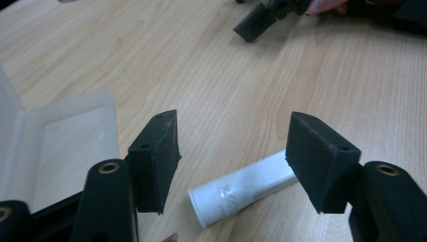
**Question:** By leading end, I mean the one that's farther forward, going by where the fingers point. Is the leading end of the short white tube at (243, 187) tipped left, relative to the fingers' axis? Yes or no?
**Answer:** No

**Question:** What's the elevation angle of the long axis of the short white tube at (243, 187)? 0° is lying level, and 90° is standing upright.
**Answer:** 7 degrees

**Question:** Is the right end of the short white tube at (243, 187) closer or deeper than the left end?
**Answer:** Deeper

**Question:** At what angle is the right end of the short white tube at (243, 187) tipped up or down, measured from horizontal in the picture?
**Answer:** Up by 26 degrees

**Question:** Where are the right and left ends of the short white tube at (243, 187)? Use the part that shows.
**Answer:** (292, 163) and (195, 211)

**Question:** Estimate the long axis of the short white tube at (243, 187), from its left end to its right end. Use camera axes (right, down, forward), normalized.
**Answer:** x=0.90, y=-0.35, z=0.27

